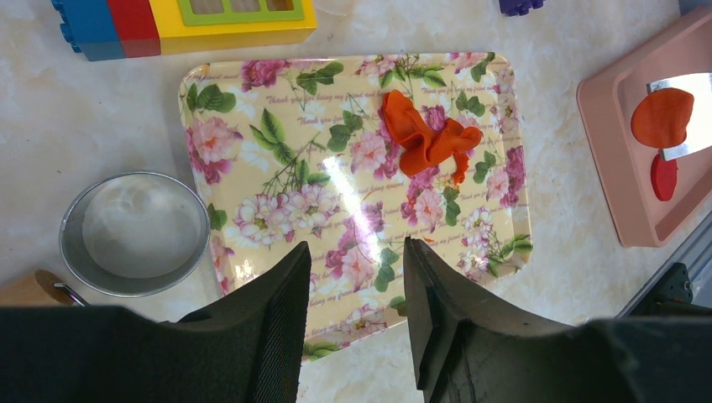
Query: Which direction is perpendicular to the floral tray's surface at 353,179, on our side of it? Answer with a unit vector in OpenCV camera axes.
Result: (0.44, 0.03, -0.90)
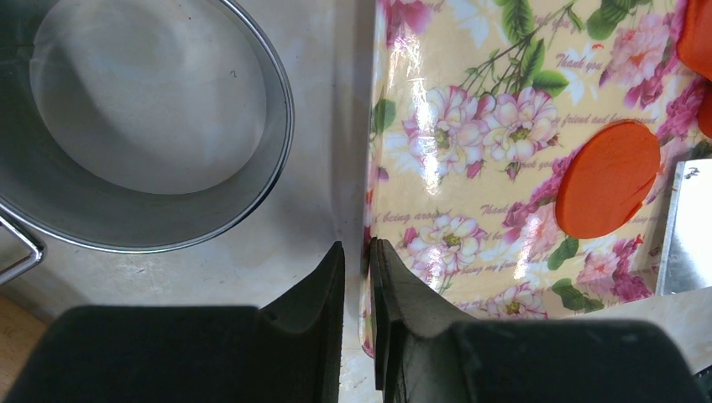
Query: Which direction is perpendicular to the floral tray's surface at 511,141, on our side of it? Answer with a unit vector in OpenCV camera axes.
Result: (0.28, 0.42, -0.86)
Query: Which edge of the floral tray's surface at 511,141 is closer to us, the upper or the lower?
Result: upper
